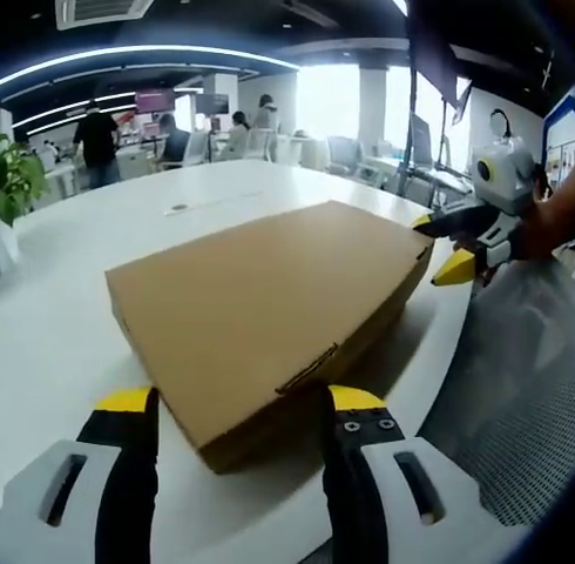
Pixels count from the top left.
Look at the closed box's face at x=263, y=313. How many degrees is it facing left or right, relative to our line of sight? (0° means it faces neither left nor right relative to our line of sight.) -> 4 degrees right.
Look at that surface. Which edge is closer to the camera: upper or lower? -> Lower.
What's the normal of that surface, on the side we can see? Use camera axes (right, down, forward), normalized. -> (0.10, -0.81, -0.57)
